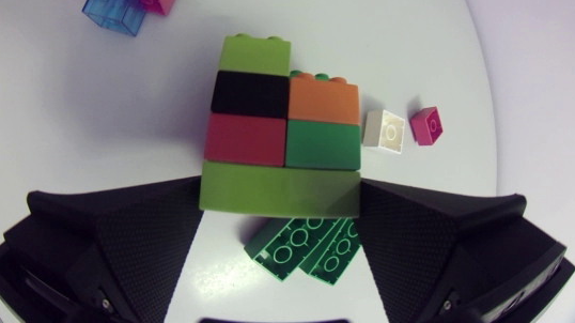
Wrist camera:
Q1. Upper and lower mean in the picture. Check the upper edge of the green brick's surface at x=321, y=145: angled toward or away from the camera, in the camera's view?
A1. Away

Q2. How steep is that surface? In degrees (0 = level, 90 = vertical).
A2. 22°

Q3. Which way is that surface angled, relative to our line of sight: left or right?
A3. Right

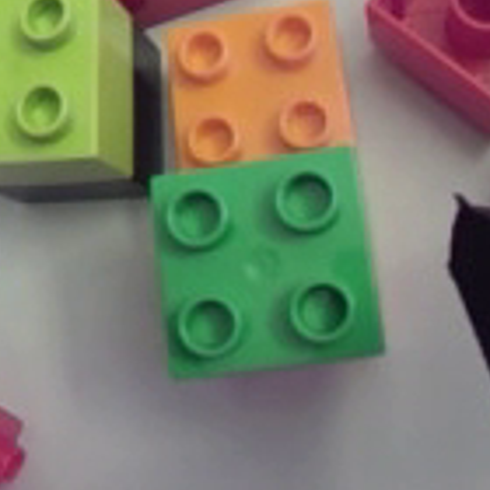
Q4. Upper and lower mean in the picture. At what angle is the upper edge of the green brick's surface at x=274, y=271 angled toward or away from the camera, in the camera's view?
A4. 3° away

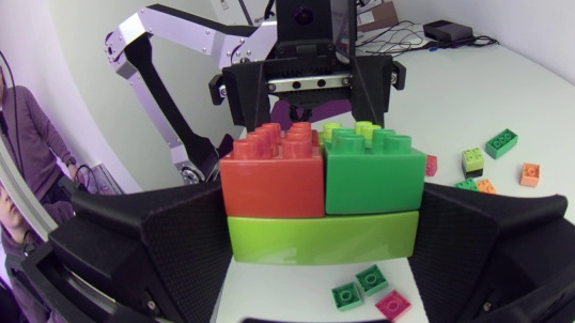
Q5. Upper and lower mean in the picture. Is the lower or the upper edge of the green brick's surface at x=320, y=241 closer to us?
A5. Upper

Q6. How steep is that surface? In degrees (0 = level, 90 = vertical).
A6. 69°

